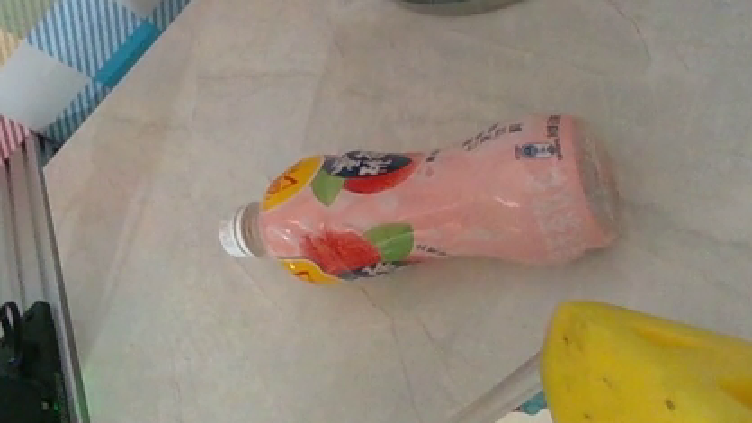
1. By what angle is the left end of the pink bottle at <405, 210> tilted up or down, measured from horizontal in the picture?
8 degrees down
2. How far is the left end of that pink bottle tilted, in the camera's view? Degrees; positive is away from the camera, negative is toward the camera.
27
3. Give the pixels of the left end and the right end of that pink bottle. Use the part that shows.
<219, 235> and <614, 181>
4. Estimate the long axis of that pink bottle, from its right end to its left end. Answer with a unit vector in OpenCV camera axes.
(-0.88, 0.14, 0.46)
